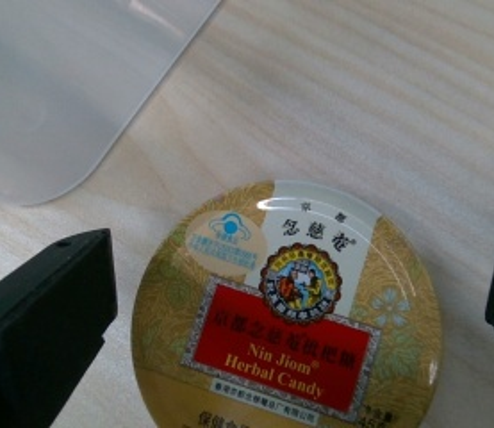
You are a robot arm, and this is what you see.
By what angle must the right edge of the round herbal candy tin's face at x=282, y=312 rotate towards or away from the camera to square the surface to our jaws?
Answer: Turn it 3° away from the camera
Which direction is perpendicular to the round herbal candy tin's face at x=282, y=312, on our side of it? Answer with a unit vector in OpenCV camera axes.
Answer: (-0.08, -0.12, -0.99)
